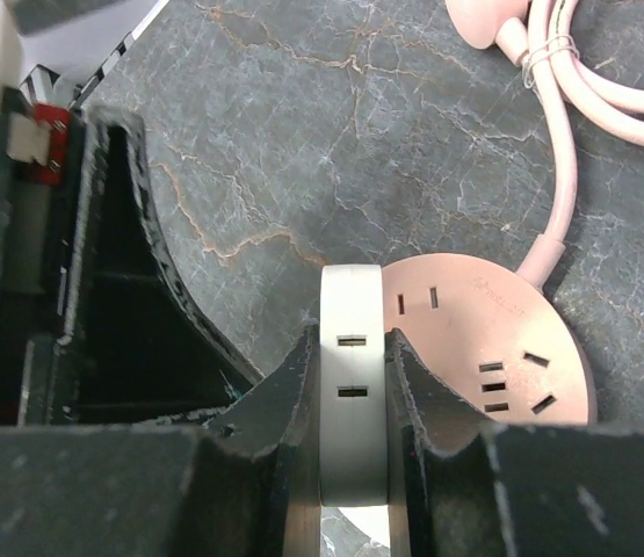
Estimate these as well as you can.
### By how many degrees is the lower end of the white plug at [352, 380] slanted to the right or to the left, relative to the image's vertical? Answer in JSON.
{"direction": "right", "degrees": 1}

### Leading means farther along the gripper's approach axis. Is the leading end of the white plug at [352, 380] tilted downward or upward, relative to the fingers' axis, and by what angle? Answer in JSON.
{"direction": "up", "degrees": 18}

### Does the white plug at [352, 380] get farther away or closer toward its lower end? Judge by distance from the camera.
closer

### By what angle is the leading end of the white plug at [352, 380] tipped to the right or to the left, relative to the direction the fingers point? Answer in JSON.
{"direction": "left", "degrees": 2}

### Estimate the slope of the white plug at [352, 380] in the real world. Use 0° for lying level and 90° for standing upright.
7°

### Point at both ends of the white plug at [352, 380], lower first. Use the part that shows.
[355, 505] and [349, 265]

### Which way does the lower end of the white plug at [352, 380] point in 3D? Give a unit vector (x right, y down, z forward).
x=0.00, y=0.93, z=-0.37

